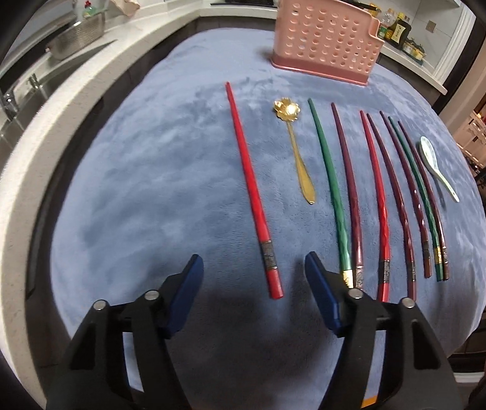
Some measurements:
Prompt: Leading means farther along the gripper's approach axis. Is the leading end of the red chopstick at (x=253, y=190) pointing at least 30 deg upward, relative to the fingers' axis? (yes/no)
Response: Yes

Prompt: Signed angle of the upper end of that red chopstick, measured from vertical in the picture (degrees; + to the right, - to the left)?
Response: -13

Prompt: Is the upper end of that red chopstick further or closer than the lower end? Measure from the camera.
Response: Further

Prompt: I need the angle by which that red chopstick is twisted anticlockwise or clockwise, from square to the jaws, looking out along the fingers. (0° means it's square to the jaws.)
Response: Anticlockwise by 15 deg

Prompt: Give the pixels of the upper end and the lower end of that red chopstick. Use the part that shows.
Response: (x=227, y=82) and (x=278, y=298)

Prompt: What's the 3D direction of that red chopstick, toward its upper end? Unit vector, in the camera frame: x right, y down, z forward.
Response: x=-0.18, y=-0.90, z=0.39

